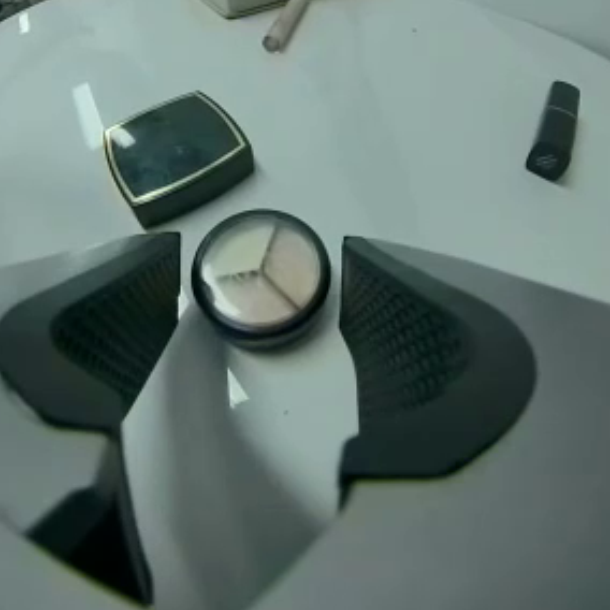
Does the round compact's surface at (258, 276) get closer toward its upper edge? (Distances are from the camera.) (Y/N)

N

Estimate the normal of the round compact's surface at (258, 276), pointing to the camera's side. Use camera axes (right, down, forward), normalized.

x=0.01, y=-0.28, z=-0.96

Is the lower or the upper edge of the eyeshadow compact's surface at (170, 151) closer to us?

The lower edge

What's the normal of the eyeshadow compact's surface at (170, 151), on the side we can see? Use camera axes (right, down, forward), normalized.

x=0.02, y=-0.30, z=-0.95

